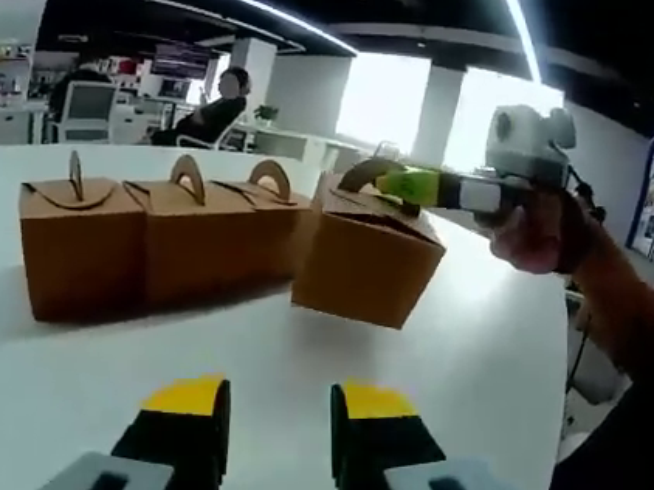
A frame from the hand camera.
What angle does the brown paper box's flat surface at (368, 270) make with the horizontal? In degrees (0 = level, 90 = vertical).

89°

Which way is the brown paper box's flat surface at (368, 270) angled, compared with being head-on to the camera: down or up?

down

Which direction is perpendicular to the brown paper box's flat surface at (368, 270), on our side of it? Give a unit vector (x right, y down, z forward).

x=0.07, y=0.37, z=-0.93

